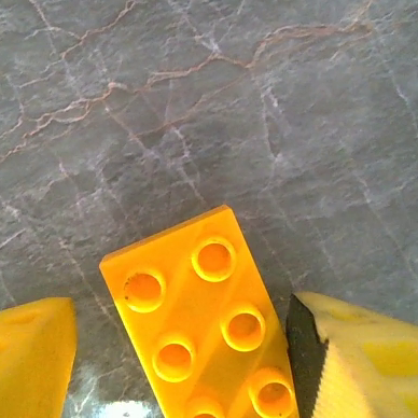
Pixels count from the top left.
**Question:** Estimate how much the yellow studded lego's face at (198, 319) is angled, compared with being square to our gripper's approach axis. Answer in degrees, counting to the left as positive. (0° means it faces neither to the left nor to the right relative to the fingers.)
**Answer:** -3

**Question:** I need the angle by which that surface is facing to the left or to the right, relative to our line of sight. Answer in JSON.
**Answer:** {"direction": "right", "degrees": 5}

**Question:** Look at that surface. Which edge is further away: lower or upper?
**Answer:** lower

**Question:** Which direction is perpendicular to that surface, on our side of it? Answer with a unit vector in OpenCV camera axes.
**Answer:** [0.11, 0.10, -0.99]

